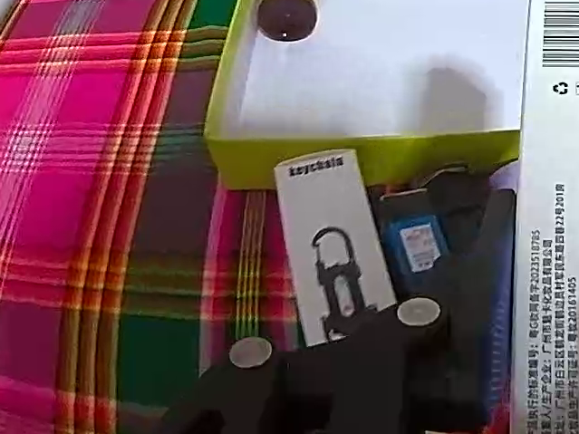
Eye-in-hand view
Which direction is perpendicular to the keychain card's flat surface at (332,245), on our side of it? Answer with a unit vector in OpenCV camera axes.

x=-0.21, y=-0.51, z=-0.84

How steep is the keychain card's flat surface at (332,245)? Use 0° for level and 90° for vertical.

1 deg.

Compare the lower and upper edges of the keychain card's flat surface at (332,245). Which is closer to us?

Lower.

